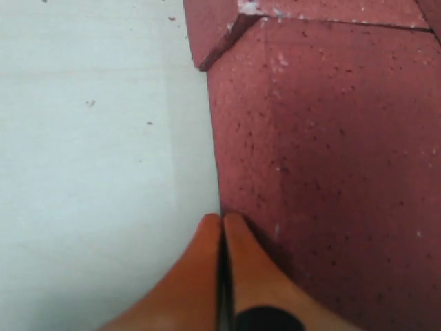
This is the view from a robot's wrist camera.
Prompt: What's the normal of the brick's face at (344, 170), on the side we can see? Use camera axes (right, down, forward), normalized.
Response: (0.36, -0.14, -0.92)

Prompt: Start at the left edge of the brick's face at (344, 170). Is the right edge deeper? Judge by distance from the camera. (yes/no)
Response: yes

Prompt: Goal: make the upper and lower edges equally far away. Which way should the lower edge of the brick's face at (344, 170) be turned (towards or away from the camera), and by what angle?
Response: turn it 10° away from the camera

